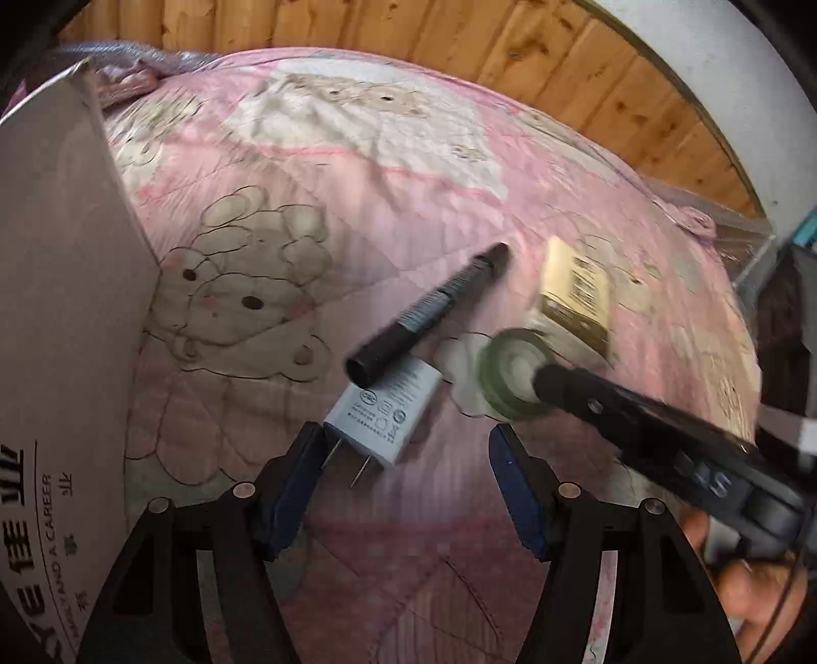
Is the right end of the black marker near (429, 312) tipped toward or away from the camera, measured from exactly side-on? away
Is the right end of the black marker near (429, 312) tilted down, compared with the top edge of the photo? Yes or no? no
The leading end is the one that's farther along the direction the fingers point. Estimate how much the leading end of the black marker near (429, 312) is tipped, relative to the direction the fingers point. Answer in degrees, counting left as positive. -39
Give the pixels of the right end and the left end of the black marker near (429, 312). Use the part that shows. (509, 247) and (349, 379)
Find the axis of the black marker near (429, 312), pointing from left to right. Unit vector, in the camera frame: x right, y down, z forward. [0.58, -0.49, 0.65]
